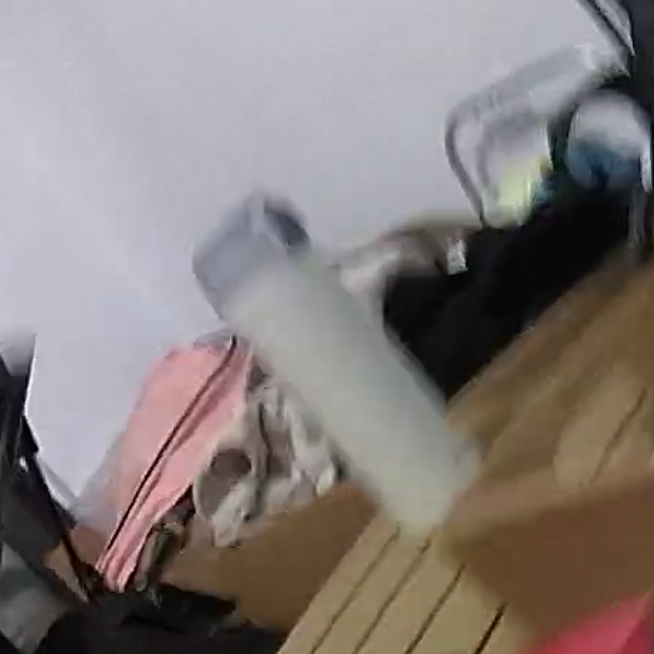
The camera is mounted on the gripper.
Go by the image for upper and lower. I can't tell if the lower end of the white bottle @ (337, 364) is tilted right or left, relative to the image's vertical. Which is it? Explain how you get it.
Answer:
Ends: lower (454, 512); upper (225, 219)
Result: Right.
